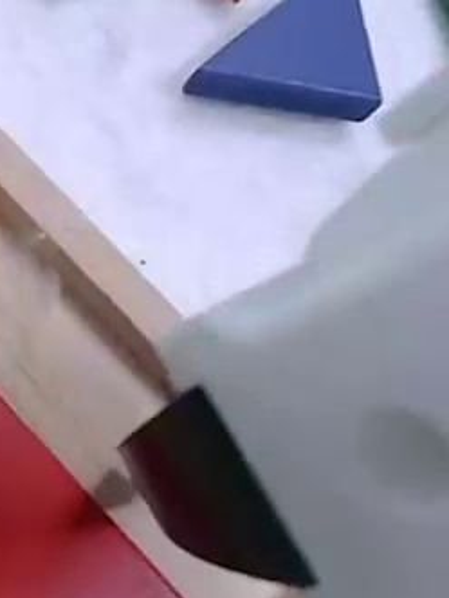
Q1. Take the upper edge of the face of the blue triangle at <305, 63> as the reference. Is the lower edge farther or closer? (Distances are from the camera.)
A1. closer

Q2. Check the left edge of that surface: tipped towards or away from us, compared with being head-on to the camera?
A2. towards us

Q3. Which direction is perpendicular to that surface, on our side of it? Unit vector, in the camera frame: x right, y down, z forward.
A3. x=0.53, y=-0.42, z=-0.74

